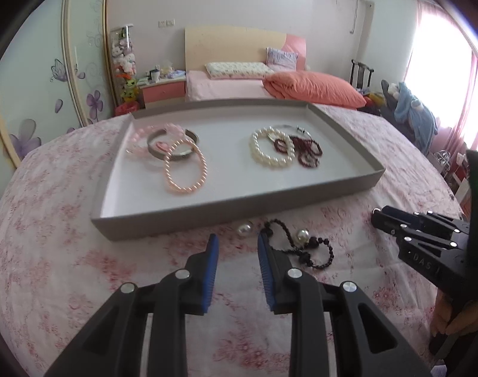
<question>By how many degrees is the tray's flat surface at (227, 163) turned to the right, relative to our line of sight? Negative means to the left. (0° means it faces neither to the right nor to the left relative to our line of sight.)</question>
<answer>3</answer>
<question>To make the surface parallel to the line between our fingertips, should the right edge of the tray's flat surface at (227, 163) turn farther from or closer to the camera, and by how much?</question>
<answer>Turn it closer to the camera by 4 degrees.</answer>
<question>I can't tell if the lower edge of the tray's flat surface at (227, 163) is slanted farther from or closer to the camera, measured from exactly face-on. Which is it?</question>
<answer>Closer to the camera.</answer>
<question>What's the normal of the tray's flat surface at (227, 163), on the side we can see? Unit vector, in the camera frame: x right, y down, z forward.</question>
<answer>x=0.08, y=-0.66, z=-0.75</answer>
